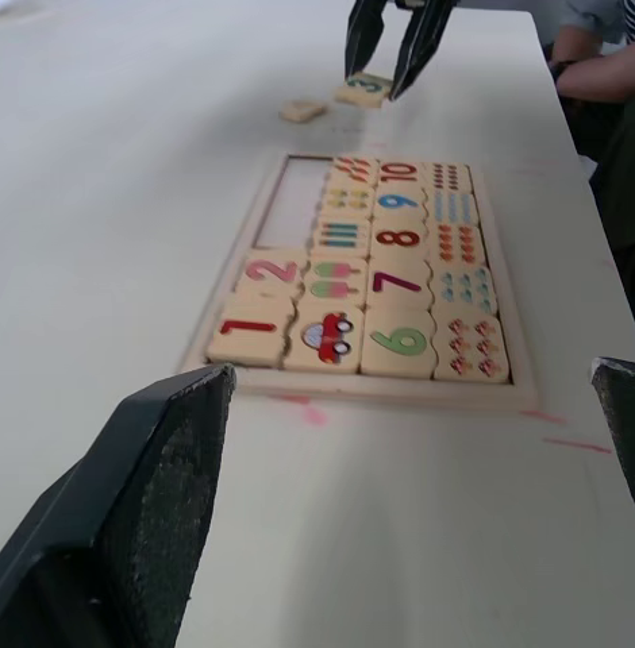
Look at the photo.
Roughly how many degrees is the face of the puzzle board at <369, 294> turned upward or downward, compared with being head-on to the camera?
up by 52 degrees
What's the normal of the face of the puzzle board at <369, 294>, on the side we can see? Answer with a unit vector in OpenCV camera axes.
(-0.02, -0.75, -0.66)
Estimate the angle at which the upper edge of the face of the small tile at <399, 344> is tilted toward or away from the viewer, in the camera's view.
away by 46 degrees
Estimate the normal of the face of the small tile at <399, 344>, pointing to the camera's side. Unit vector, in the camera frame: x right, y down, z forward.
(-0.01, -0.75, -0.67)
